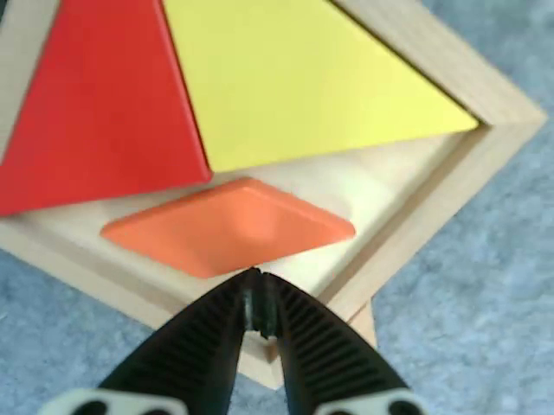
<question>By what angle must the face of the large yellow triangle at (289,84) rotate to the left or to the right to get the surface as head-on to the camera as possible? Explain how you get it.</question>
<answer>Normal (right, down, forward): x=-0.06, y=0.40, z=-0.91
Result: Turn it 2° to the right.</answer>
